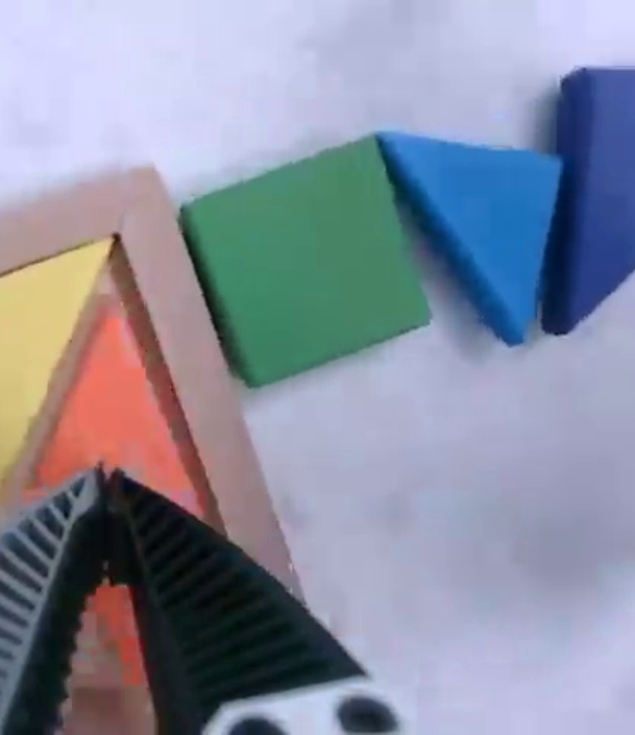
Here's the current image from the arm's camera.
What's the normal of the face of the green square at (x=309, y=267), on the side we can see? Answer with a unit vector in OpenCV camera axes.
x=0.29, y=0.20, z=-0.94
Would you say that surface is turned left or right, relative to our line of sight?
Right.
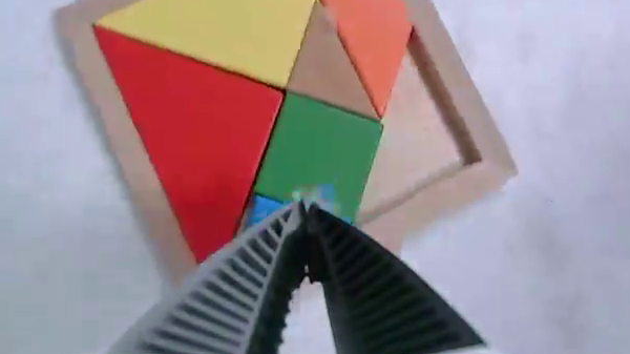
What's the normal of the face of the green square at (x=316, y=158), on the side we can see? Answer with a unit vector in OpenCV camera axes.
x=0.04, y=0.03, z=-1.00
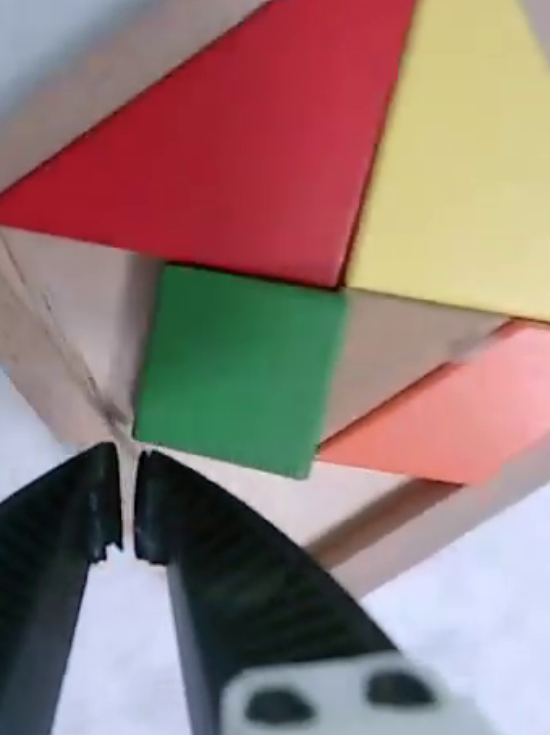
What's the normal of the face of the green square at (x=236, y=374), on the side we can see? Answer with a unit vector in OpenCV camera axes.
x=0.07, y=0.23, z=-0.97
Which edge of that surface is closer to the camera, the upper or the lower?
Upper.
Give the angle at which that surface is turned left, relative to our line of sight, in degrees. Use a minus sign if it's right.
-1
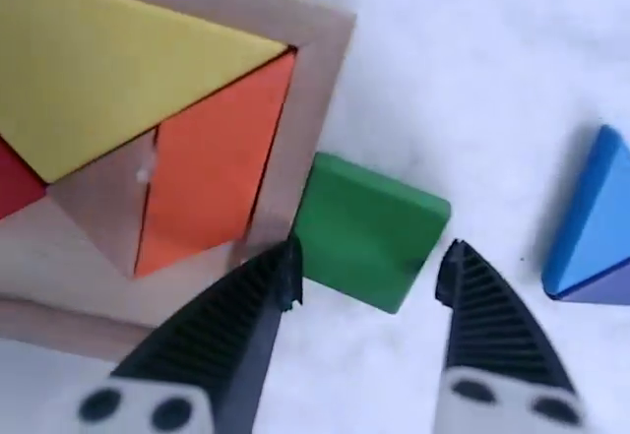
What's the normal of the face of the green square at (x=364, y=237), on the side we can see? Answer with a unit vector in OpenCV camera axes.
x=-0.10, y=0.52, z=-0.85
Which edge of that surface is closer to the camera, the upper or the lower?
Upper.
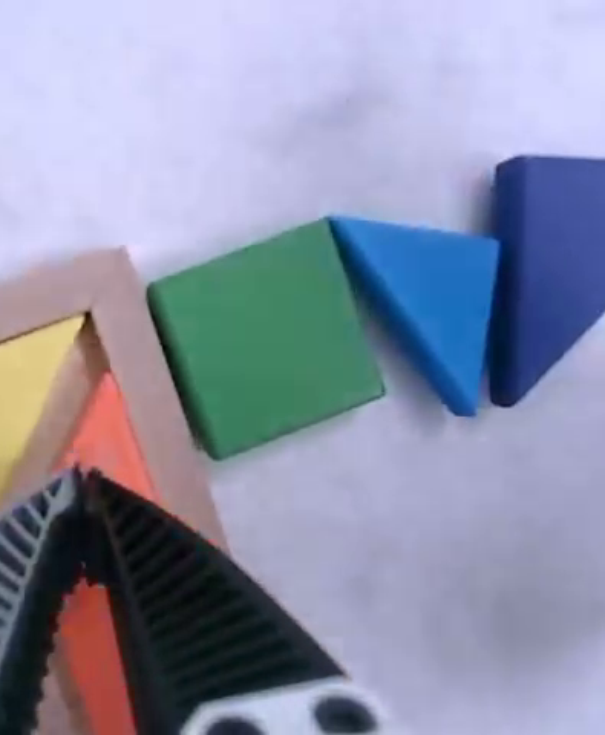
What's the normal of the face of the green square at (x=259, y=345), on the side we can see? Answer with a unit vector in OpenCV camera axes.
x=0.32, y=0.10, z=-0.94
